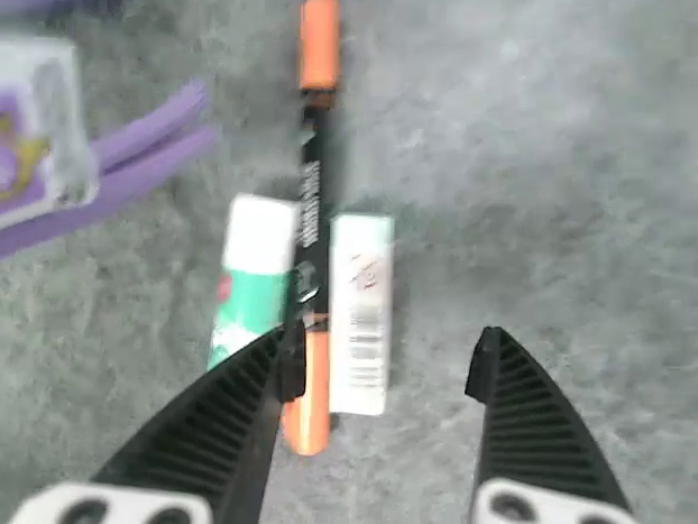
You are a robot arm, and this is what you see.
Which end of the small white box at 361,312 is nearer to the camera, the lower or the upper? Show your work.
Ends: upper 361,214; lower 361,414
Axis, lower to upper (right, down, forward): x=0.00, y=-1.00, z=-0.08
Result: Upper
